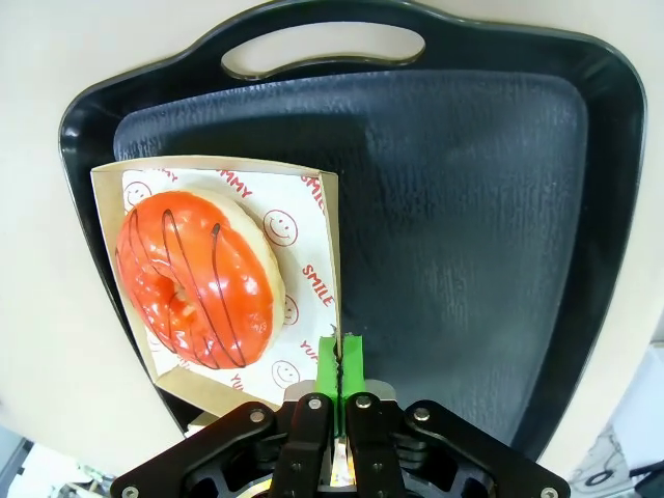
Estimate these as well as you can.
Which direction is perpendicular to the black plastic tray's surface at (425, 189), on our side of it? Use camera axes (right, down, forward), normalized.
x=-0.12, y=0.47, z=-0.88
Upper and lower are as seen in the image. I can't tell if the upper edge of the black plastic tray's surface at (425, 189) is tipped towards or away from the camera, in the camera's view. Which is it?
towards
